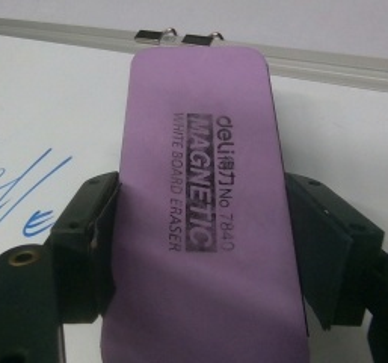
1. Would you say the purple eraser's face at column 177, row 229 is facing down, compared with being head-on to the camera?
nope
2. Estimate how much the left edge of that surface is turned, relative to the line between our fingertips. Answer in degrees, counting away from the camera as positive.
7
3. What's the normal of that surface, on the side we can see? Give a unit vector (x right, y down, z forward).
[-0.04, -0.37, -0.93]
